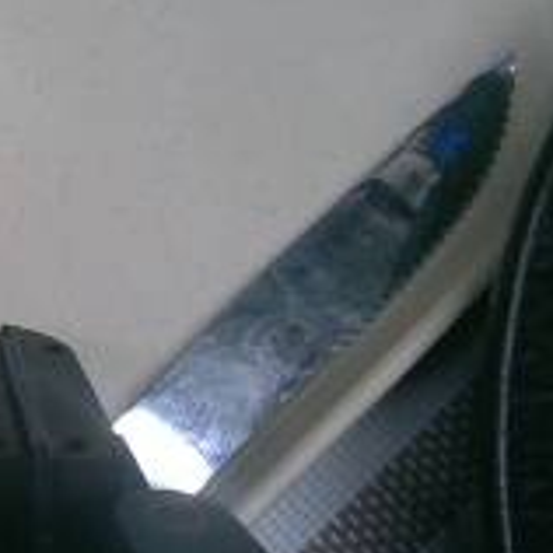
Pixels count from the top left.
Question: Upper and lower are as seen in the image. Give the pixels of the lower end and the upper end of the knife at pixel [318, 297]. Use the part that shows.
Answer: [148, 481] and [532, 67]

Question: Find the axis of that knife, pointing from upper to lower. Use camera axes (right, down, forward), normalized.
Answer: [-0.59, 0.69, -0.42]

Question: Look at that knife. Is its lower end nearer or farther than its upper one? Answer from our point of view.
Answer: nearer

